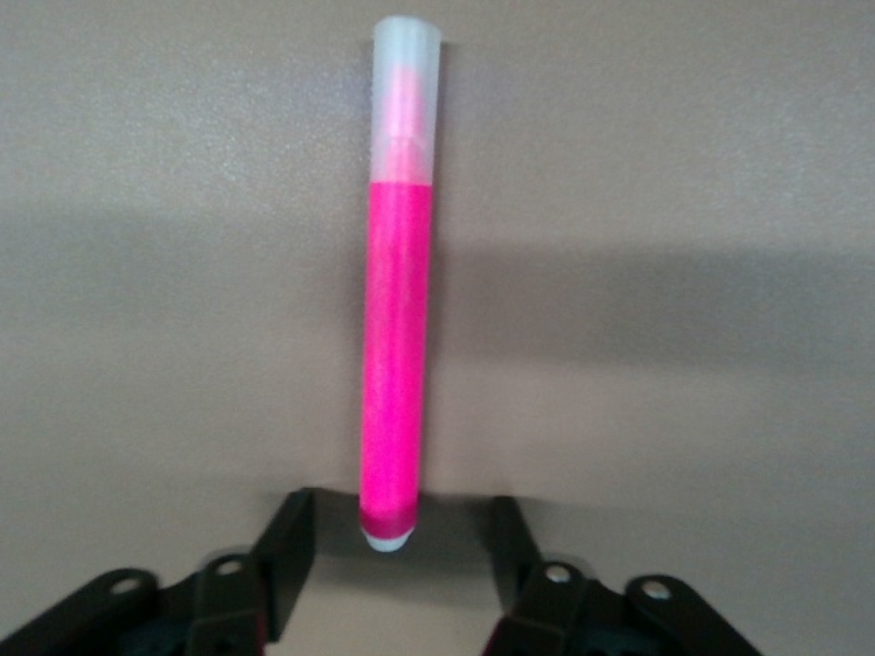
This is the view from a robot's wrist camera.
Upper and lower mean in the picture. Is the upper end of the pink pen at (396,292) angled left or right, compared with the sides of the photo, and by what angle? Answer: Right by 2°
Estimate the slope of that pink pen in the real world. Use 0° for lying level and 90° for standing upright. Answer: 3°
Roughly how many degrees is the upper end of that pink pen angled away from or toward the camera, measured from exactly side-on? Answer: Toward by 7°
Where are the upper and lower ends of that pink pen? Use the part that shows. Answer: (407,17) and (387,551)
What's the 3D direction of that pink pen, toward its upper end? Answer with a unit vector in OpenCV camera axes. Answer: [0.05, -0.99, -0.15]
